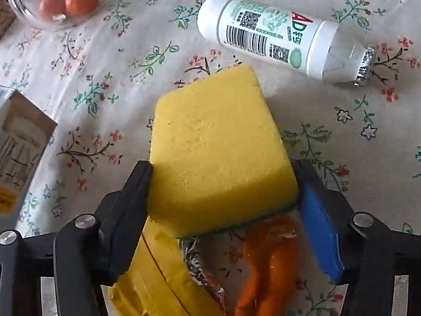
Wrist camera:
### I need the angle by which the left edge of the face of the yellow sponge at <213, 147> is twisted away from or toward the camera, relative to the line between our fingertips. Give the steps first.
Normal (right, down, forward): [-0.33, -0.59, -0.74]
Line between the fingertips: [1.00, 0.01, -0.04]
Result: away by 17°

